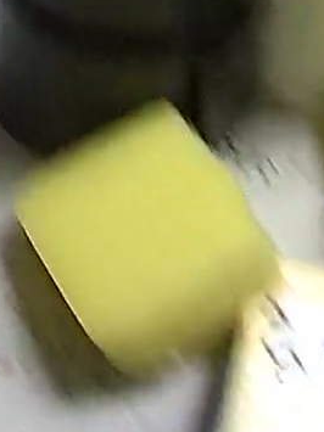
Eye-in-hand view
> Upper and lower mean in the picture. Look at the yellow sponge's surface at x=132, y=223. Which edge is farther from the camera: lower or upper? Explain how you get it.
Normal (right, down, forward): [-0.16, -0.48, -0.86]
Result: Upper.
